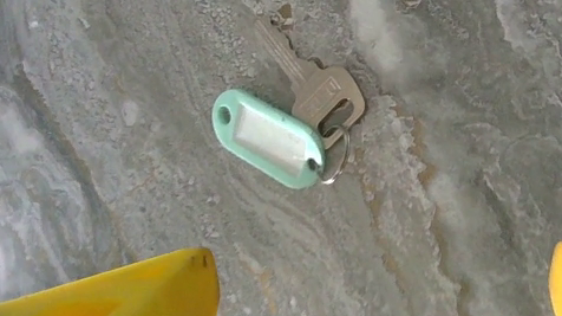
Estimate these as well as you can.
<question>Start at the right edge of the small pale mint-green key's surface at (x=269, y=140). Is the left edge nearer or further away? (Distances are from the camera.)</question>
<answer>further away</answer>
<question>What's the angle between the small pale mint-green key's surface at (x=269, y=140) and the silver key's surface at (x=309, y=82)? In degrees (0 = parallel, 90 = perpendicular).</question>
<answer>11°</answer>
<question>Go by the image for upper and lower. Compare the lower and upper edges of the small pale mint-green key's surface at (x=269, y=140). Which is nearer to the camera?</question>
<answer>the upper edge</answer>
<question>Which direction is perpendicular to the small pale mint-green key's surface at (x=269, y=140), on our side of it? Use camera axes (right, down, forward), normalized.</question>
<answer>[-0.63, 0.20, -0.75]</answer>
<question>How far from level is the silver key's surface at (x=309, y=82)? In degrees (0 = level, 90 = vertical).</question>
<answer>2°</answer>
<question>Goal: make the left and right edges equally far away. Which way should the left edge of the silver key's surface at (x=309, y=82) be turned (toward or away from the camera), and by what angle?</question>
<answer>turn it toward the camera by 34°</answer>
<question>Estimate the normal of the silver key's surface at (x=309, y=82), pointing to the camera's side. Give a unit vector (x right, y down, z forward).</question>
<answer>[-0.60, 0.01, -0.80]</answer>
